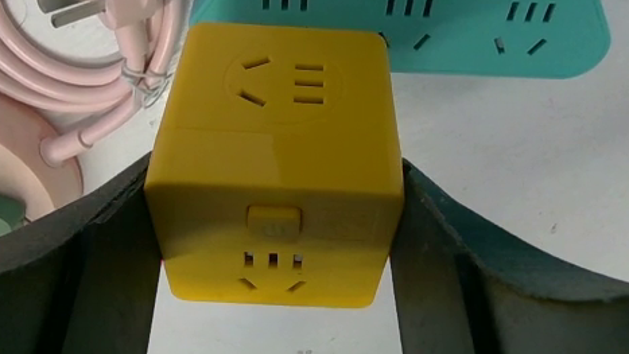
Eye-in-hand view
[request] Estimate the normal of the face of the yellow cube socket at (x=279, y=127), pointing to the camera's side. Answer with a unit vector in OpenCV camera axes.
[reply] (0.07, -0.59, -0.80)
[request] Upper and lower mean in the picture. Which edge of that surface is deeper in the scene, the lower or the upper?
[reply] Upper
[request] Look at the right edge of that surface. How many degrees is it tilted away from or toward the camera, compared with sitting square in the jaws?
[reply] 3° away
